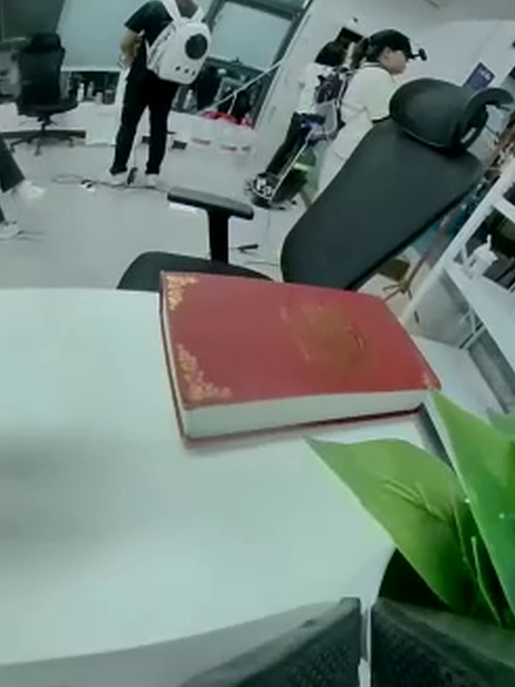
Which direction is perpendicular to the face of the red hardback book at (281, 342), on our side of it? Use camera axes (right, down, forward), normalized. x=0.22, y=-0.74, z=-0.63
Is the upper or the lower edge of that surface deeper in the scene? upper
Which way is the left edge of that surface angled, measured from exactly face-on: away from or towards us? towards
